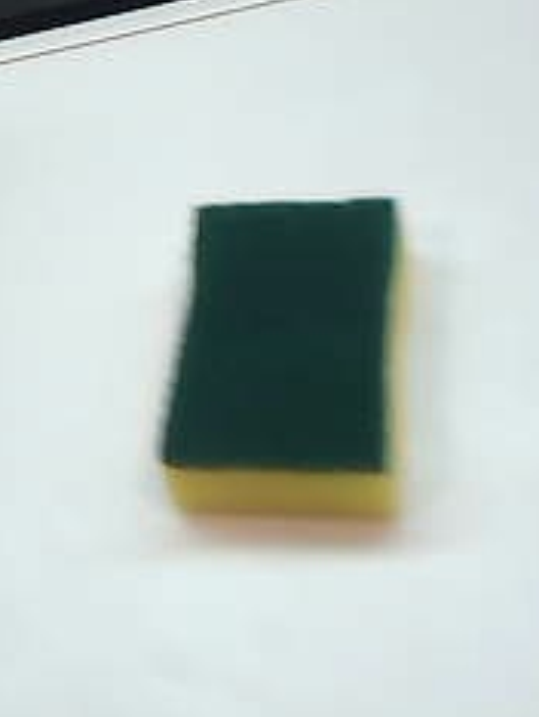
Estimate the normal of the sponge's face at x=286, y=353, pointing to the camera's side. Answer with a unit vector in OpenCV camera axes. [-0.18, -0.57, -0.80]
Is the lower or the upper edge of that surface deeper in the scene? Upper
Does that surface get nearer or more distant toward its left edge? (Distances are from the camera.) More distant
